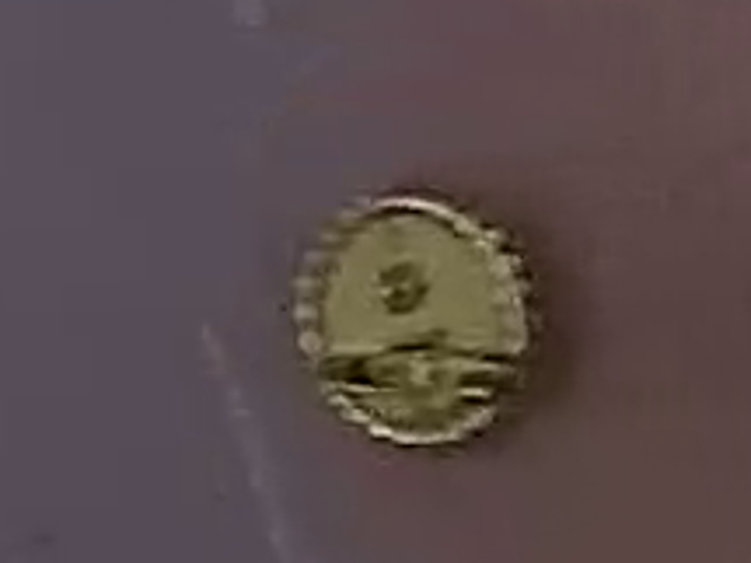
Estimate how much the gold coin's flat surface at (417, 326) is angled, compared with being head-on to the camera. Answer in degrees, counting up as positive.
4
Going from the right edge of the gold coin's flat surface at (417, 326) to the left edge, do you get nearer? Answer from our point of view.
nope
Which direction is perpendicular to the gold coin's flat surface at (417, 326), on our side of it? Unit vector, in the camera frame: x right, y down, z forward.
[-0.48, -0.08, -0.87]
